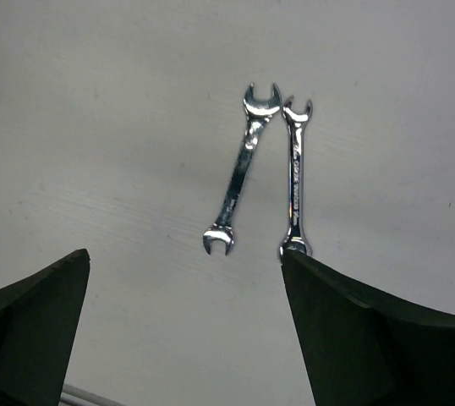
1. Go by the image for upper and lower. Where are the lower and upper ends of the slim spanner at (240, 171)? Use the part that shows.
(213, 255) and (268, 81)
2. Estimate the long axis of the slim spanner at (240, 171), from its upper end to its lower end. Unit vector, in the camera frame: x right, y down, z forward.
x=-0.30, y=0.94, z=0.15
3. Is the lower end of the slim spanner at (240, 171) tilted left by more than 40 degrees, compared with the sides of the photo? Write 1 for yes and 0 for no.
0
